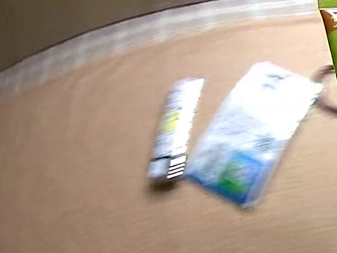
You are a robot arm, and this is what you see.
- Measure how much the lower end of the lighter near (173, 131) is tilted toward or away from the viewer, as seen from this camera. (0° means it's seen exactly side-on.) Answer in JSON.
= {"direction": "toward", "degrees": 30}
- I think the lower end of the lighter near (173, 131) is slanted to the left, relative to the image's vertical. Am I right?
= yes
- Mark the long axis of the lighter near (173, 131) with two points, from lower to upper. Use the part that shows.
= (160, 190) and (191, 74)
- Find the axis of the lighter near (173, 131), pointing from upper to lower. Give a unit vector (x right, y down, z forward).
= (-0.25, 0.83, -0.49)
